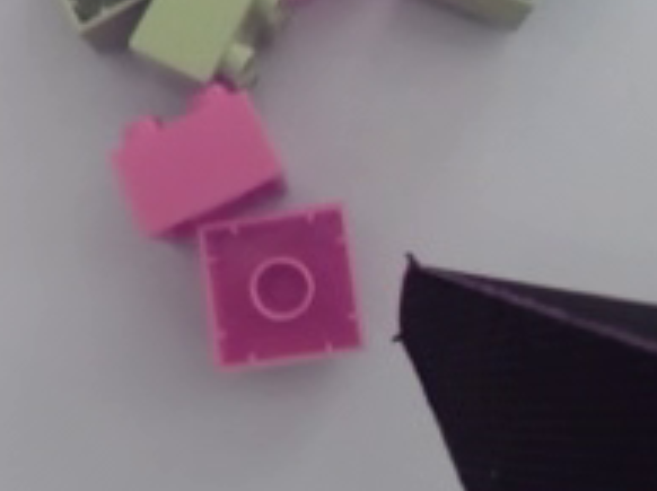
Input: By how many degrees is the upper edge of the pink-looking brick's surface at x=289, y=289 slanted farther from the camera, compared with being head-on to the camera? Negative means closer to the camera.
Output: 3
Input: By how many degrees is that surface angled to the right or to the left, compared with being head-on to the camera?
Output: 1° to the right.
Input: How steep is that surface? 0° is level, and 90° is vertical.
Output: 5°.
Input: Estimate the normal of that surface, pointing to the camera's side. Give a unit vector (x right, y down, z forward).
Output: [0.06, -0.11, -0.99]
